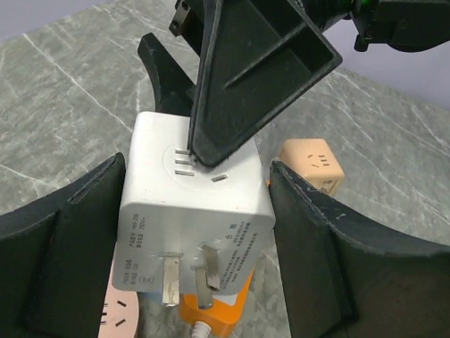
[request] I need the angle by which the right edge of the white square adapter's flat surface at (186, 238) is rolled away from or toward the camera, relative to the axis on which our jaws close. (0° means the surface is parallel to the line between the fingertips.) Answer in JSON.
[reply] {"direction": "away", "degrees": 5}
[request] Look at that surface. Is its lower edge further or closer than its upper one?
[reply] Further.
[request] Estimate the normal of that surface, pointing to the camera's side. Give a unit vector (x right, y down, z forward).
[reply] x=0.10, y=0.63, z=-0.77
